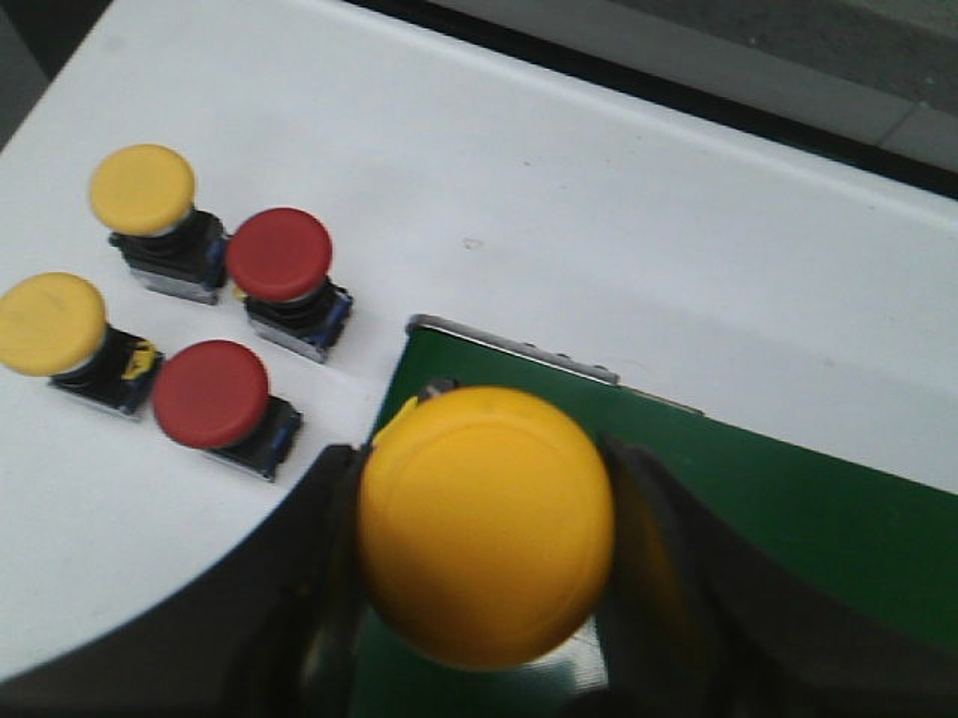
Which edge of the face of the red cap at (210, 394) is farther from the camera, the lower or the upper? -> the upper edge
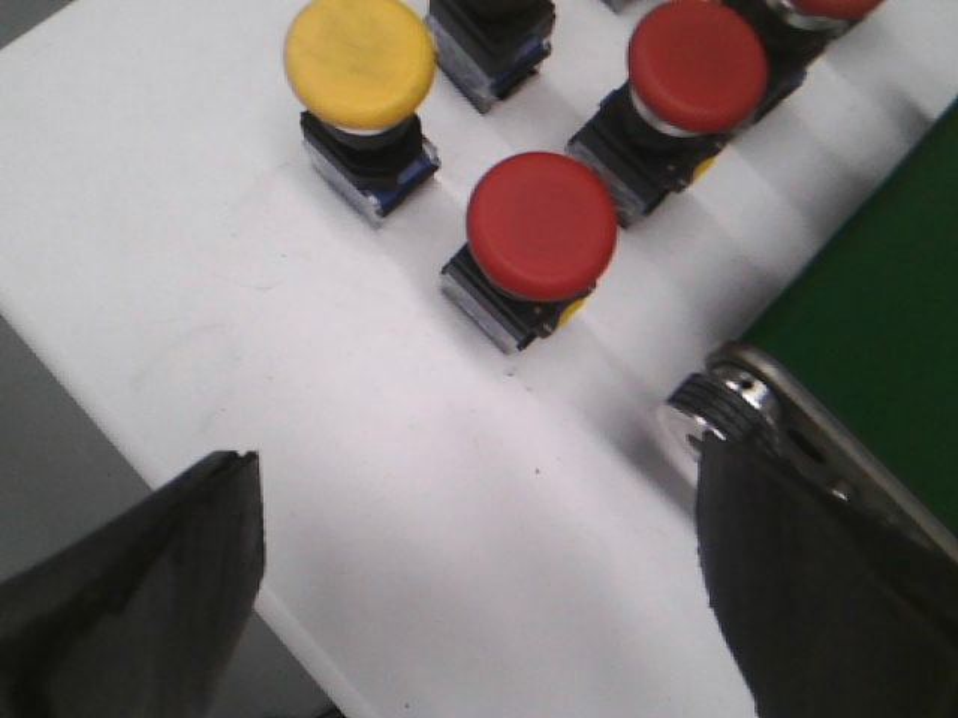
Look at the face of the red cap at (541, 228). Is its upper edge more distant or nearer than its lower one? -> more distant
